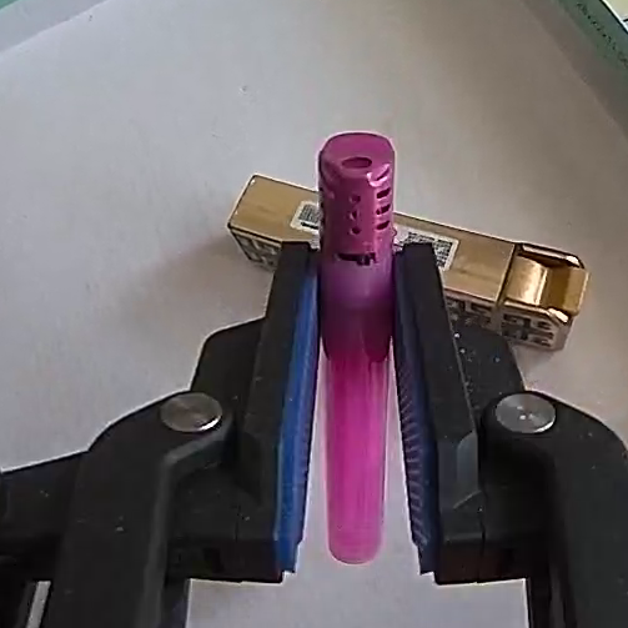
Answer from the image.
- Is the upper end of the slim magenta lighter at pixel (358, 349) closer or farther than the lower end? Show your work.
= Ends: upper (357, 131); lower (358, 564)
Axis, lower to upper (right, down, forward): (-0.03, -0.83, -0.55)
Result: closer
